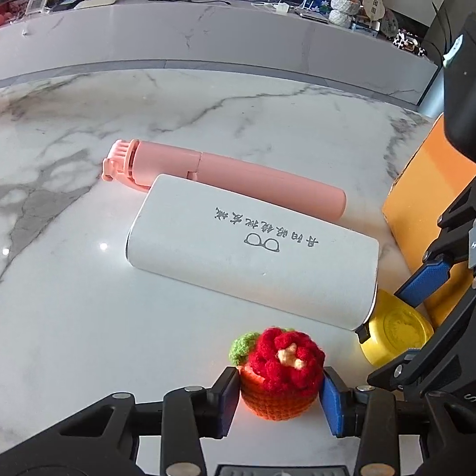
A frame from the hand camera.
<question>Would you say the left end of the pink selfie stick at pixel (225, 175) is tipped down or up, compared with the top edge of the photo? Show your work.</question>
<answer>Ends: left (104, 154); right (345, 206)
Result: Up.</answer>
